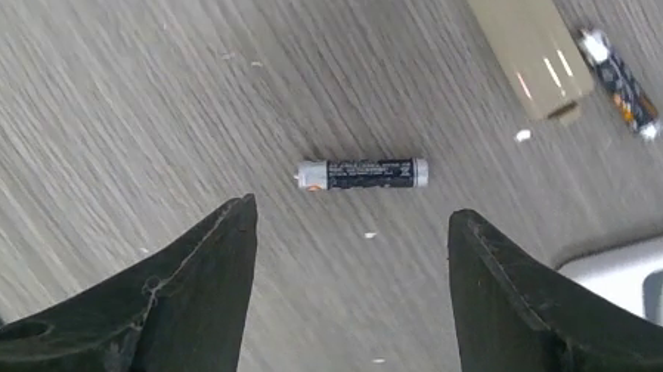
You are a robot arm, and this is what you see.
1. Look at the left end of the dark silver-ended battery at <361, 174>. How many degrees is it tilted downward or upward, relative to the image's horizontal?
down by 3°
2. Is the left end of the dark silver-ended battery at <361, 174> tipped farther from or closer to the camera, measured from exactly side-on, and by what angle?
0°
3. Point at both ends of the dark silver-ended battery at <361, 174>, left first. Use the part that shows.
<296, 177> and <427, 170>
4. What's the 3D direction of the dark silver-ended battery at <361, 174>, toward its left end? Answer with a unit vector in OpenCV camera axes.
[-1.00, 0.05, 0.04]
